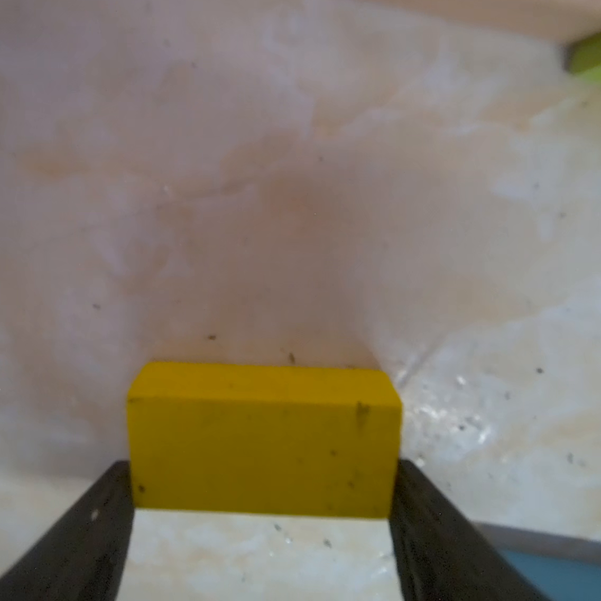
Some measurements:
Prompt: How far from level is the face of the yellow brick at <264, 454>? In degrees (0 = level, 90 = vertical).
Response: 3 deg

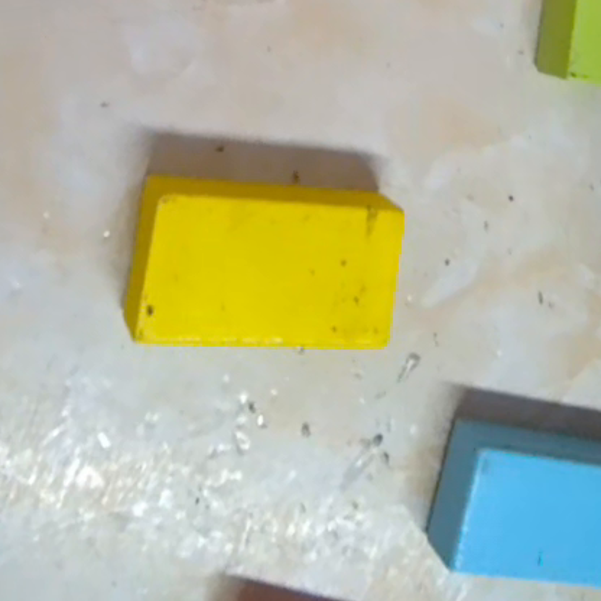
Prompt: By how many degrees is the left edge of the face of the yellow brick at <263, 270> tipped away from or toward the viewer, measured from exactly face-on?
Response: toward the viewer by 19 deg

